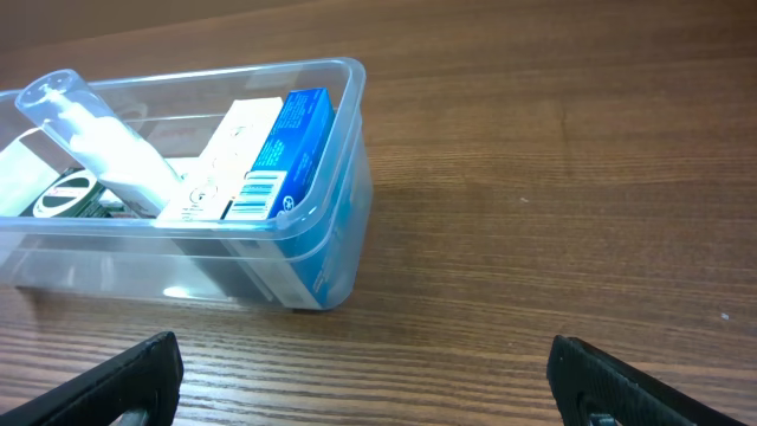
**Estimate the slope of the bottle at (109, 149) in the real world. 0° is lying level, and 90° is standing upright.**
62 degrees

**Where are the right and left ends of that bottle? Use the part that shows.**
(168, 206) and (37, 80)

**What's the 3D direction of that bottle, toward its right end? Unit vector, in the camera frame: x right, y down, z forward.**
[0.53, 0.72, 0.44]

